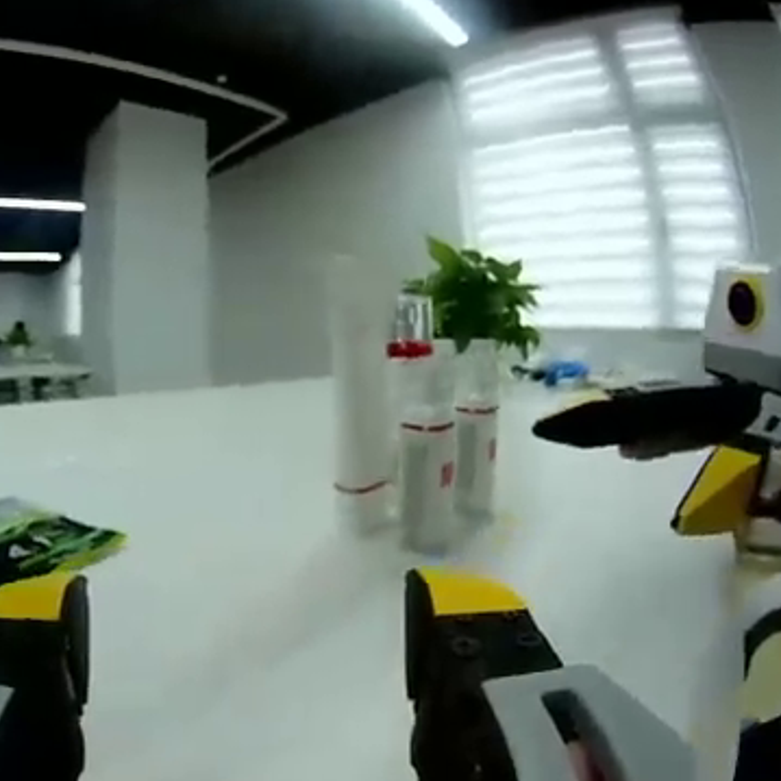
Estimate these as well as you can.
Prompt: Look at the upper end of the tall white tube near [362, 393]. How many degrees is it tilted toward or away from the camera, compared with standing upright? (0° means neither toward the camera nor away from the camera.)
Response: 1 degree away from the camera

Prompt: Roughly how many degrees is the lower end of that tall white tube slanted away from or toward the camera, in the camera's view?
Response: 7 degrees away from the camera

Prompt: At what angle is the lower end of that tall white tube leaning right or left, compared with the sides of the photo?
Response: 1 degree right

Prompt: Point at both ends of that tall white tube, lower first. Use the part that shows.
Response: [360, 532] and [355, 254]

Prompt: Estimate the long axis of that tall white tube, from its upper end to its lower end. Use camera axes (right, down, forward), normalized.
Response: (0.02, 0.99, 0.11)

